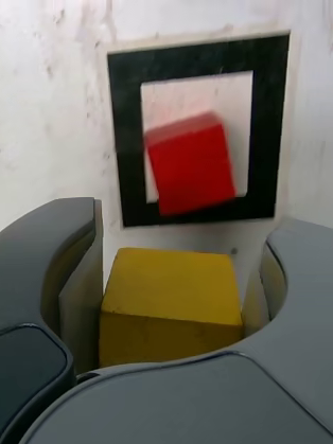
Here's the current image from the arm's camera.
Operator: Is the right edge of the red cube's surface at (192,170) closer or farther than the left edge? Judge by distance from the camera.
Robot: Farther
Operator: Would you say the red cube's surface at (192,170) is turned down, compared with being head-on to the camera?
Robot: Yes
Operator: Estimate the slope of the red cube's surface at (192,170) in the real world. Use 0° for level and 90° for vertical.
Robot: 2°
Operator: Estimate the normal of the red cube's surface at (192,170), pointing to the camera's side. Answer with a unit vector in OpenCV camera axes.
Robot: [0.09, 0.38, -0.92]
